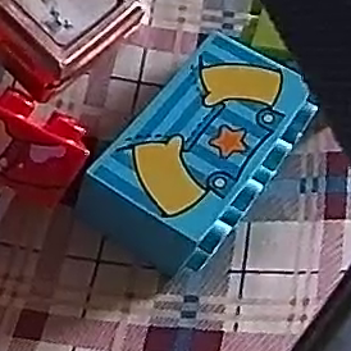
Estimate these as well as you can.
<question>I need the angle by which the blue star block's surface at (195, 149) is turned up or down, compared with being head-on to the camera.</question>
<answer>Up by 27 degrees</answer>
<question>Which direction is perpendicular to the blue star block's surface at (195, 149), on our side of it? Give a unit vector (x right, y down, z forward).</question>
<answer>(0.18, -0.42, -0.89)</answer>
